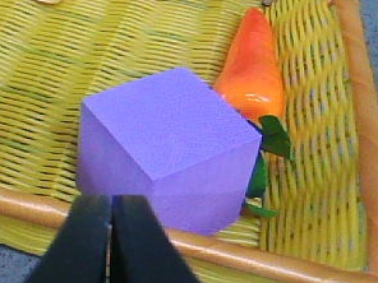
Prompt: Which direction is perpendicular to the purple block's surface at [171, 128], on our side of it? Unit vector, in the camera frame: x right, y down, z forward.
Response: (0.14, -0.72, -0.68)

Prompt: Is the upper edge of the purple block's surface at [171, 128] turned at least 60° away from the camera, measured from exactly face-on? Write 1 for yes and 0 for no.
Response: 0

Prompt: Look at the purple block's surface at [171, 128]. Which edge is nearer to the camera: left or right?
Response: left

